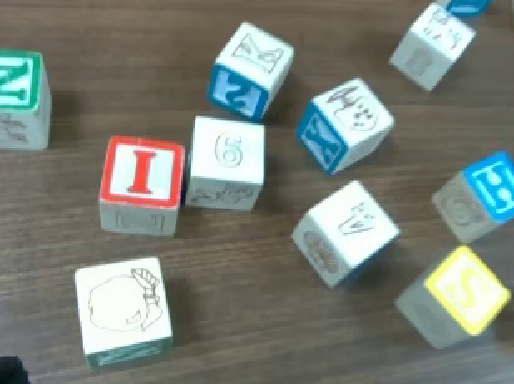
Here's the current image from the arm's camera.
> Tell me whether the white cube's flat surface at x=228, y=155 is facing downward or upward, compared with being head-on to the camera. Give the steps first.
Normal (right, down, forward): [0.21, -0.40, -0.89]
Result: upward
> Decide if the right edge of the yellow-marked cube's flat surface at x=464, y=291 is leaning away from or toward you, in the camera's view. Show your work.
Normal (right, down, forward): [0.16, -0.36, -0.92]
Result: away from me
